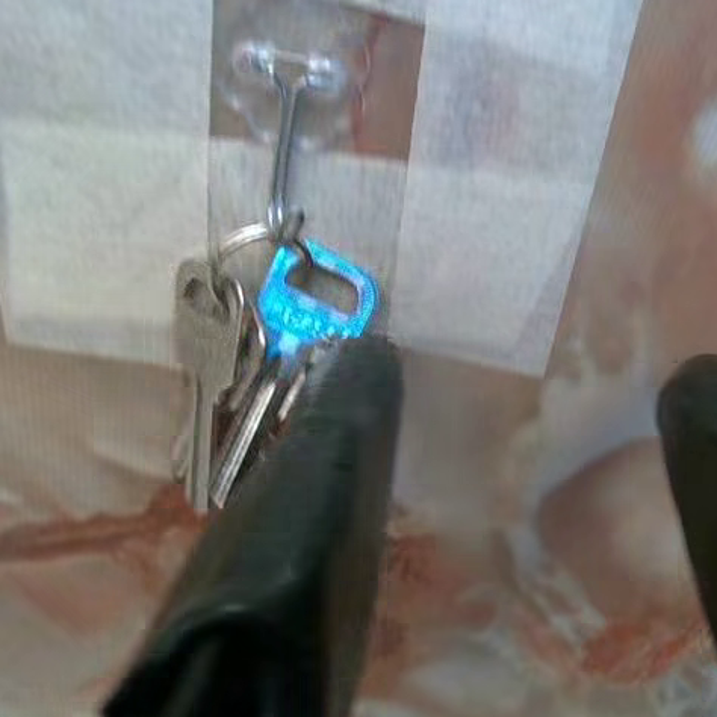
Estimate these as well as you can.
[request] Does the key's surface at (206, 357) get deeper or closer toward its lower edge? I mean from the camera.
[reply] Deeper
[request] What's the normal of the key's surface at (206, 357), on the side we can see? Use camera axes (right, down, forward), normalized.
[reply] x=-0.05, y=0.50, z=-0.86
